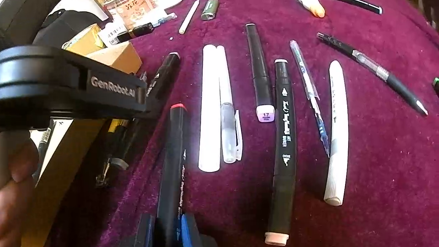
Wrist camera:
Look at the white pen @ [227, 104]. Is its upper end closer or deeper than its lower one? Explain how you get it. Ends: upper [220, 45]; lower [230, 163]
Axis, lower to upper (right, down, forward): (-0.02, -0.77, 0.64)
Result: Deeper.
